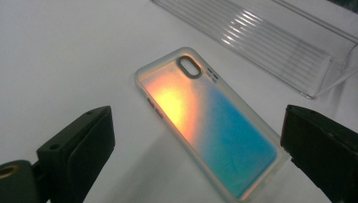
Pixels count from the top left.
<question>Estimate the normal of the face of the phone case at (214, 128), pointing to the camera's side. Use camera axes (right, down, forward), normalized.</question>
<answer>x=0.13, y=-0.50, z=-0.86</answer>
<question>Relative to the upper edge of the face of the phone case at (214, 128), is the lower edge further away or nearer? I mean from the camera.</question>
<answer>Nearer</answer>
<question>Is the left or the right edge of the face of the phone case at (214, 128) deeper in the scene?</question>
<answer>The right edge</answer>
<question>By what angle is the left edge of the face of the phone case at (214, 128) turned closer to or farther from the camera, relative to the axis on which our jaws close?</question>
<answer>8 deg closer to the camera</answer>
